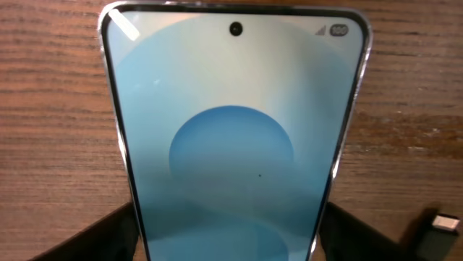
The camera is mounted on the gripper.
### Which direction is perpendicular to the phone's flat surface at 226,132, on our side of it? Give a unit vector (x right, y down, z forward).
(0.02, 0.41, -0.91)

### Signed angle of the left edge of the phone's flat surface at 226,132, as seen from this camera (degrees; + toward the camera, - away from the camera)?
0

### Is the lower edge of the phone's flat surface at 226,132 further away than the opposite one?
Yes.

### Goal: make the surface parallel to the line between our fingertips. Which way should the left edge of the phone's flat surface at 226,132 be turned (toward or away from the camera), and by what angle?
Turn it 1 degree away from the camera.

